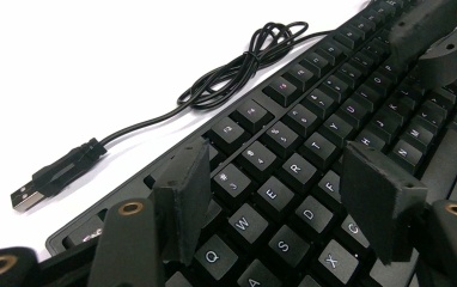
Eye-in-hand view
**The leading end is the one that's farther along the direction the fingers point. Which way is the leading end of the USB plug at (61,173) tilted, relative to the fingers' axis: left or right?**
right

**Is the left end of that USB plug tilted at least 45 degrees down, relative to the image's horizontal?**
no

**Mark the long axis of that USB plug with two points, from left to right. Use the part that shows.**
(13,206) and (100,144)

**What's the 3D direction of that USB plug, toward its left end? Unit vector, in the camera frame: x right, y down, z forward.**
[-0.70, 0.63, -0.34]

